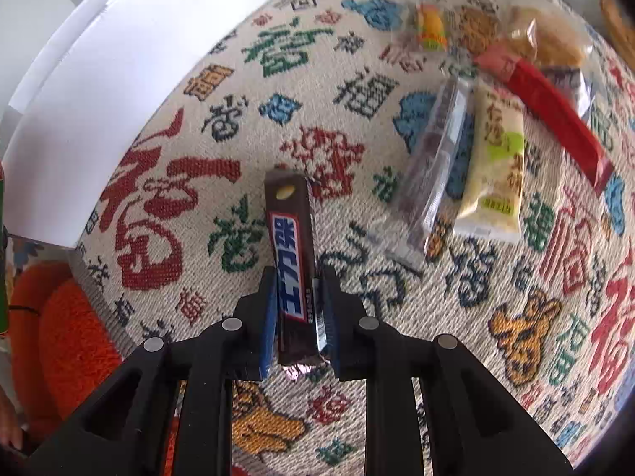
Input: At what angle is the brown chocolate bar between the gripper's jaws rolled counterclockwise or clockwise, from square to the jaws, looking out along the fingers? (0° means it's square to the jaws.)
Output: 6 degrees counterclockwise.
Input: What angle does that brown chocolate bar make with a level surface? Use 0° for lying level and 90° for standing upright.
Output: 0 degrees.
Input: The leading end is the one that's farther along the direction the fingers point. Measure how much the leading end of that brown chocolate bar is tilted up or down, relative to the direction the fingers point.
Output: 59 degrees up.
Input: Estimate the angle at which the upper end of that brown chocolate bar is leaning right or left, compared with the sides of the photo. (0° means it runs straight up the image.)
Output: 5 degrees left.
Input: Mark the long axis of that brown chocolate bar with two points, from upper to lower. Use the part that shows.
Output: (x=284, y=166) and (x=302, y=365)
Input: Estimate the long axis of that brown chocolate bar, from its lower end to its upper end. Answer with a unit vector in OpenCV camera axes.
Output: (-0.11, -0.98, 0.15)
